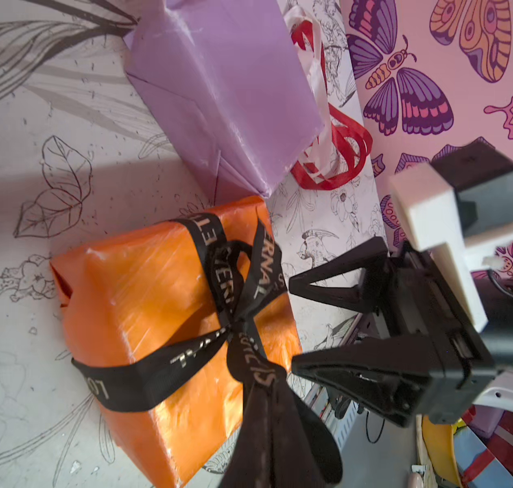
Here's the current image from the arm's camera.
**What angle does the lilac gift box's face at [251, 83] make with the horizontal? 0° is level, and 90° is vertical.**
2°

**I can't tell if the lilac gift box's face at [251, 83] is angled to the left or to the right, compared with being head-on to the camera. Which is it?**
right

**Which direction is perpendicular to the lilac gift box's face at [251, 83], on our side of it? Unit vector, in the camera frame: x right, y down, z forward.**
x=0.69, y=-0.04, z=-0.72

